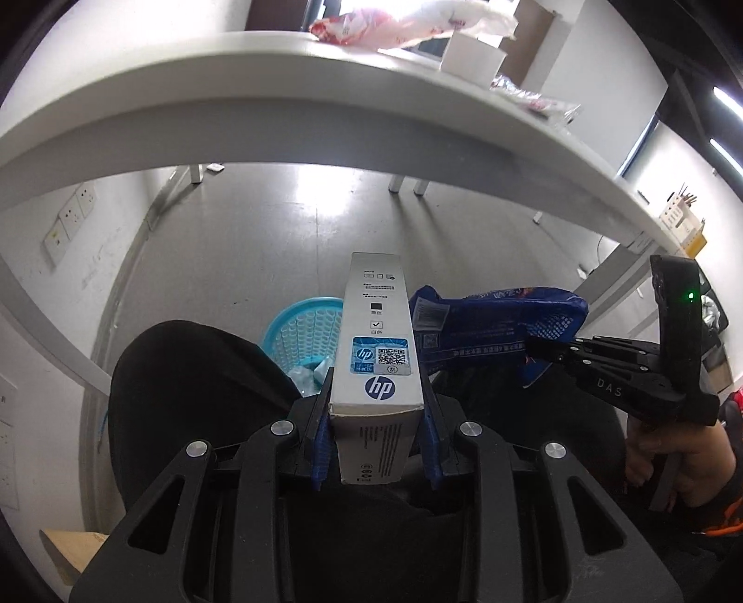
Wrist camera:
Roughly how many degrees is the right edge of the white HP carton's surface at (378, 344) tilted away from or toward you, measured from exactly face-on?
3 degrees away
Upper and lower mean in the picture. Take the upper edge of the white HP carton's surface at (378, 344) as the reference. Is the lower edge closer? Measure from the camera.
Yep
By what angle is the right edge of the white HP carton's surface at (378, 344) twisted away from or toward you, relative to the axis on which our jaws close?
1 degree away
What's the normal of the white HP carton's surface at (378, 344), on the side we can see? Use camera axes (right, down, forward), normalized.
x=0.02, y=-0.77, z=-0.64
